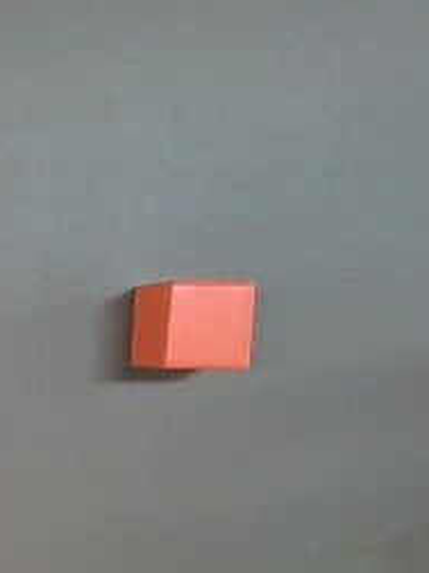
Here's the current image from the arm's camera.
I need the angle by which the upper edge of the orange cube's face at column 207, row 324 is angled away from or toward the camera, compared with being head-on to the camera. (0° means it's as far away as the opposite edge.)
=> 5 degrees away
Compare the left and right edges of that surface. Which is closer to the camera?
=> left
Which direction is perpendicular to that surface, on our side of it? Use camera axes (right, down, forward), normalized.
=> x=0.45, y=-0.11, z=-0.88
